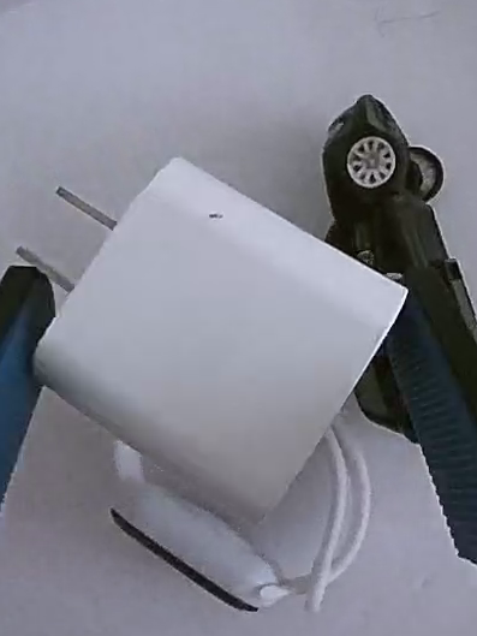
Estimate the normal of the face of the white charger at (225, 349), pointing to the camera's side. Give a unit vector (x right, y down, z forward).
x=-0.07, y=-0.06, z=-1.00
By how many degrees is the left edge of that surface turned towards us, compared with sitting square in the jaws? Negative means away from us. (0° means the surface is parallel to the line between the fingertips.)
-6
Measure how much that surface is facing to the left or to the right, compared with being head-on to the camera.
to the left by 5 degrees
